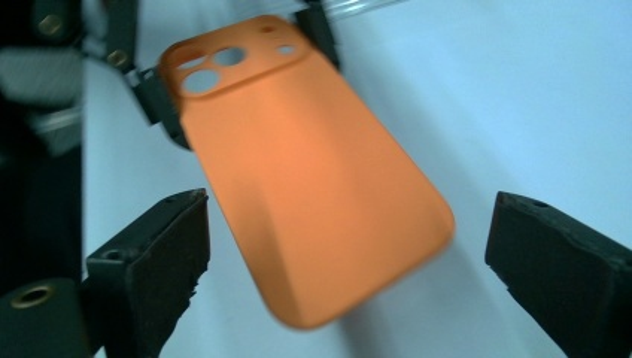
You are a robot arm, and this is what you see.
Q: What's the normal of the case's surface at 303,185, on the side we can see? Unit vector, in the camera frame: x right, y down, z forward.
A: [-0.02, -0.48, -0.88]
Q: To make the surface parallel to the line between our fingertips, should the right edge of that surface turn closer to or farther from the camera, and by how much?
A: Turn it farther from the camera by 2 degrees
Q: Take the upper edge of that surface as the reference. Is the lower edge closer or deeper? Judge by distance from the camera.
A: Closer
